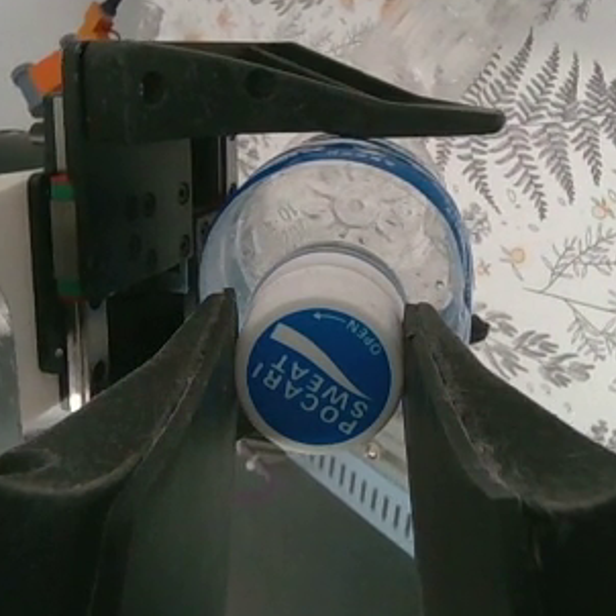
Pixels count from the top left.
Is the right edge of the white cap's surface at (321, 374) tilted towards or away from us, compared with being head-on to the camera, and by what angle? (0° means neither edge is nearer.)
towards by 4 degrees

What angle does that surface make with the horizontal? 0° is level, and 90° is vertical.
46 degrees

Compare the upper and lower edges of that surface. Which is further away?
lower

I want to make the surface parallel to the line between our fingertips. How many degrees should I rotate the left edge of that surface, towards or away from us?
turn it towards us by 2 degrees

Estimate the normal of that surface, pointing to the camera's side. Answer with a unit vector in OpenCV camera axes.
x=-0.08, y=0.32, z=-0.94

